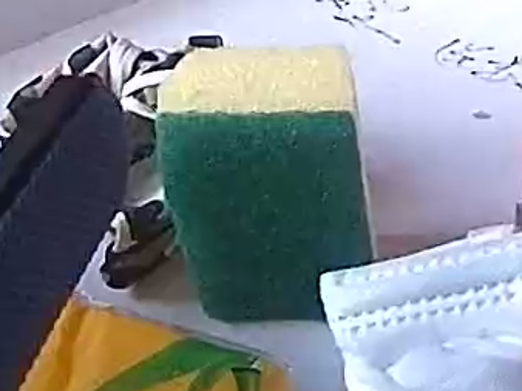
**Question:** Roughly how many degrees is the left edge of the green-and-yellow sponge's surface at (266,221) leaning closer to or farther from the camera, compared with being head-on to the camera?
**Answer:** Farther by 10°

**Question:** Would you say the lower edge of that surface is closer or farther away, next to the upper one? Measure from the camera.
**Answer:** Farther away

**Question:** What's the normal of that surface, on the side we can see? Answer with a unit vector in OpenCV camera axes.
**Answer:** [-0.14, 0.62, -0.77]

